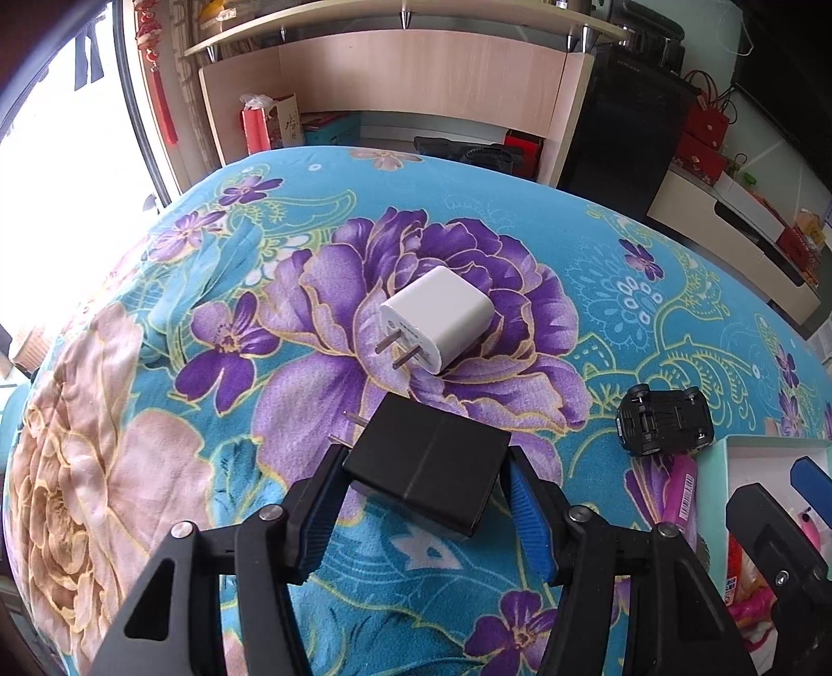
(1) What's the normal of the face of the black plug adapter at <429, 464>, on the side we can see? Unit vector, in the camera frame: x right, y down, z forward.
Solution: (-0.03, -0.66, -0.75)
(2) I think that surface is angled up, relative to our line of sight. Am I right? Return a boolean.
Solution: true
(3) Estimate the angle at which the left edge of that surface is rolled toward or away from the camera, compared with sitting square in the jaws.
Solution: away by 2°
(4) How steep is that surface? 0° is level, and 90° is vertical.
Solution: 7°
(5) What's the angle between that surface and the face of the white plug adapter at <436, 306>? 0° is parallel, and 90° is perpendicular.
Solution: 8°
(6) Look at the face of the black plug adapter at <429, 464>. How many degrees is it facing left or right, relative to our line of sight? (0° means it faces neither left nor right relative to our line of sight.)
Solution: 0°
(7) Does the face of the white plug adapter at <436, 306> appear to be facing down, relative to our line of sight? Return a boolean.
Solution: false
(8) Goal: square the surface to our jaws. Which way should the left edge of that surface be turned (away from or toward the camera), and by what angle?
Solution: turn it away from the camera by 3°
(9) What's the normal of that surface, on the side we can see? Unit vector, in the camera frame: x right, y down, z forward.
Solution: (0.05, -0.57, -0.82)
